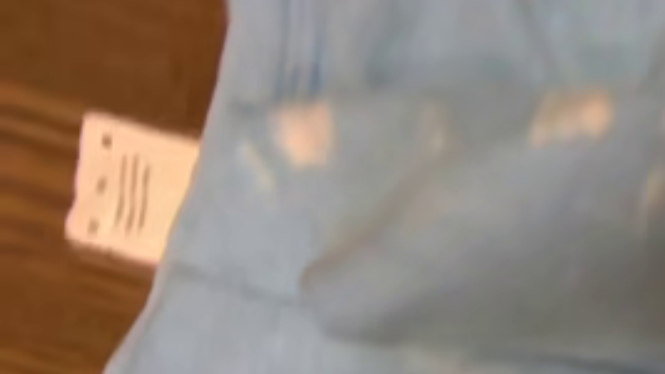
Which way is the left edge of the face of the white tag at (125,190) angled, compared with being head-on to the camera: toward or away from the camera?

Away.

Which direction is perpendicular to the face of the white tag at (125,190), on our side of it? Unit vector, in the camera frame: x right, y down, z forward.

x=-0.52, y=-0.11, z=-0.85

